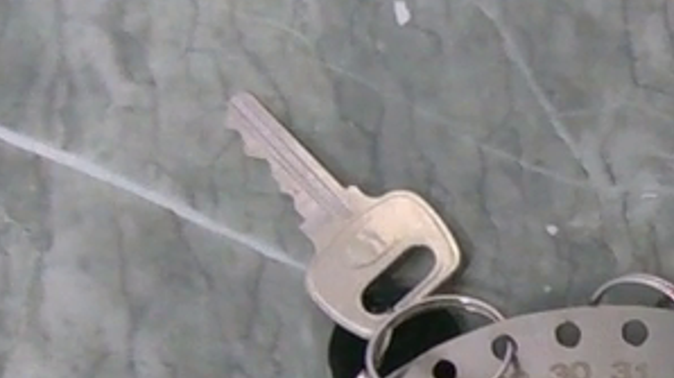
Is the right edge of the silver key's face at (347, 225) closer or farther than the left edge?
Closer
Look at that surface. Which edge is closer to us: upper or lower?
Lower
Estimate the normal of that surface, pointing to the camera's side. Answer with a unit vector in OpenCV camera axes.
(-0.53, -0.15, -0.83)
